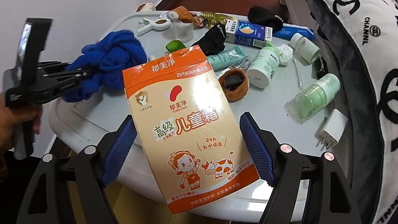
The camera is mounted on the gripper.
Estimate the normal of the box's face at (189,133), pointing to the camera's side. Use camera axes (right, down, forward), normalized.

x=0.04, y=-0.17, z=-0.98

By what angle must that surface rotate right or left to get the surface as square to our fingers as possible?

turn it 1 degree right

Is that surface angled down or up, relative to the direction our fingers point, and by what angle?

37 degrees up

